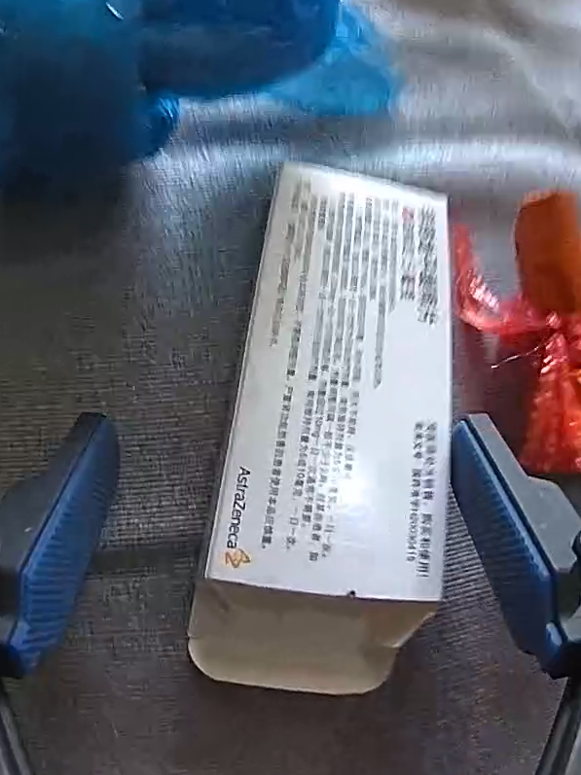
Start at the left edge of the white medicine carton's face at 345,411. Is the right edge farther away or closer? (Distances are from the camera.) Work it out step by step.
Normal (right, down, forward): x=0.11, y=-0.35, z=-0.93
Result: farther away
